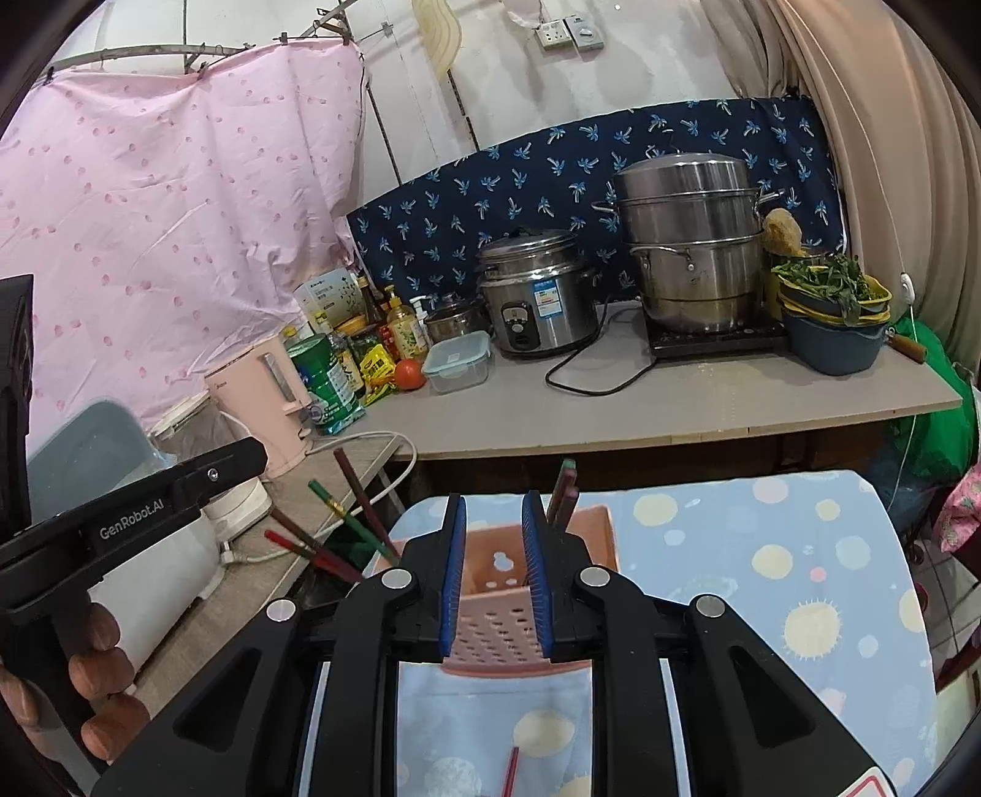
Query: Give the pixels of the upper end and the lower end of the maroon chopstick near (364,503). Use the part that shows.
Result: (336,448) and (395,557)
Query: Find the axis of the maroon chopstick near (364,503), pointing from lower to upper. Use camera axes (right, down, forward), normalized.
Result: [-0.31, -0.91, -0.29]
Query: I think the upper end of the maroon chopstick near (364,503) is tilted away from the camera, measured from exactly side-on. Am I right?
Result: no
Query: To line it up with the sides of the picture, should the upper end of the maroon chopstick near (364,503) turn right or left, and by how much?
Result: turn it right by 28°
